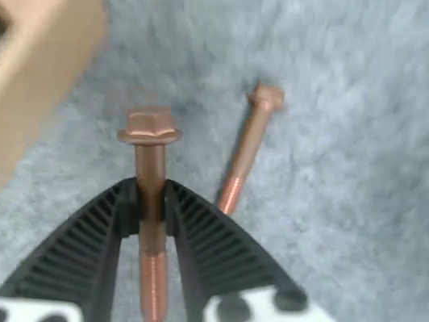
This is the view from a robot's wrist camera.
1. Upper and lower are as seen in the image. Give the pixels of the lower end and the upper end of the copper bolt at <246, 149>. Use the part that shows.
<223, 213> and <270, 86>
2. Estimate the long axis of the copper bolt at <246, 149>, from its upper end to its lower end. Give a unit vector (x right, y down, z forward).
(-0.34, 0.94, 0.08)
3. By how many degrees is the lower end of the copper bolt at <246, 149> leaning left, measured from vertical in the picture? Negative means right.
20
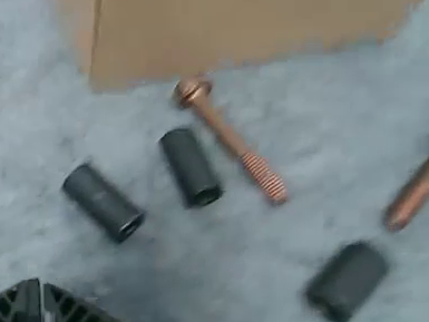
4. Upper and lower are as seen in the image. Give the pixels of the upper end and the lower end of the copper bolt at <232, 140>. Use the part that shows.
<181, 80> and <285, 201>
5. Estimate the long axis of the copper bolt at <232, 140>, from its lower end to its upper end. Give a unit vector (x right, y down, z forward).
(-0.61, -0.75, 0.25)
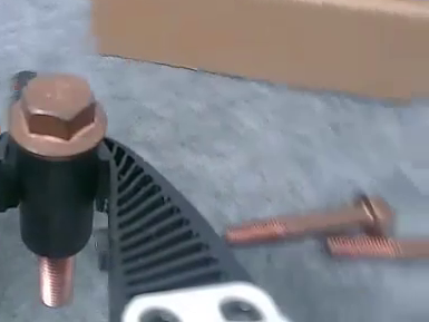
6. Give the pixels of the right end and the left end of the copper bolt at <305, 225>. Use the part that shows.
<392, 212> and <226, 237>
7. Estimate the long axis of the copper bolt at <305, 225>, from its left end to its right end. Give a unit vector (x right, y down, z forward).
(0.97, -0.18, 0.15)
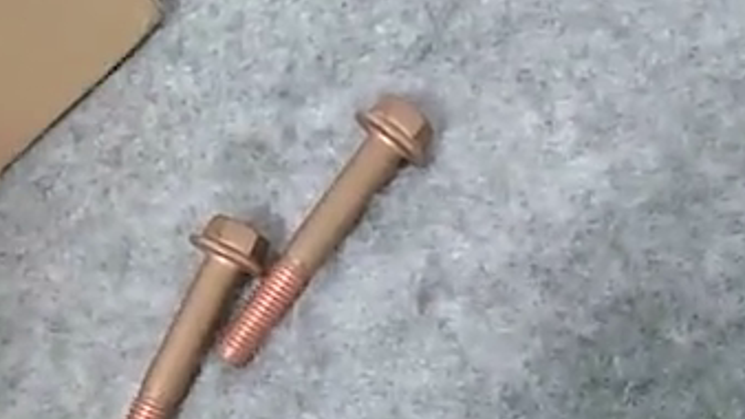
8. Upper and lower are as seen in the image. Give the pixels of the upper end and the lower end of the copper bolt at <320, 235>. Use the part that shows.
<414, 105> and <228, 362>
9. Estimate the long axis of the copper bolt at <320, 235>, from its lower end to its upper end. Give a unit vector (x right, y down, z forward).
(0.59, -0.80, 0.11)
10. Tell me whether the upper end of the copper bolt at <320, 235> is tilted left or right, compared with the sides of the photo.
Right
